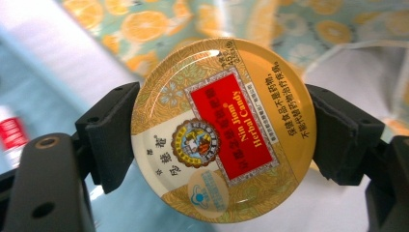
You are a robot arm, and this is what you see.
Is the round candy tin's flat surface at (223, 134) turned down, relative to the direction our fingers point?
nope

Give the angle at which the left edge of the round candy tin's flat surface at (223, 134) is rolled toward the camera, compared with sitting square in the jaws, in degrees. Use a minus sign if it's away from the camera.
0

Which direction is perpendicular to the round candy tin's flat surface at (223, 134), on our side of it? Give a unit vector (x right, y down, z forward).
[0.00, 0.02, -1.00]

